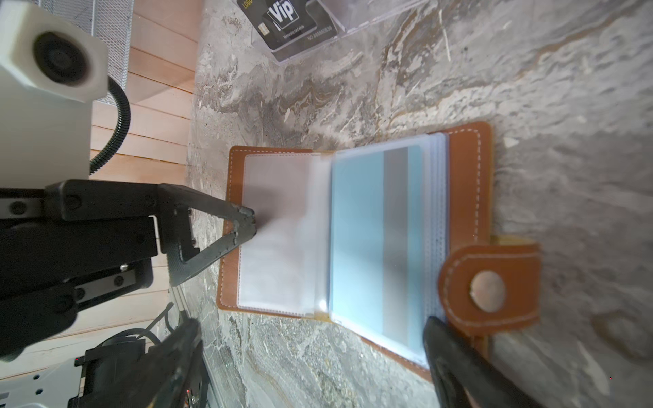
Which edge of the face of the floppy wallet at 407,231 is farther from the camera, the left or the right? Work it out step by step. Normal (right, down, forward): [-0.66, -0.02, -0.75]
Result: left
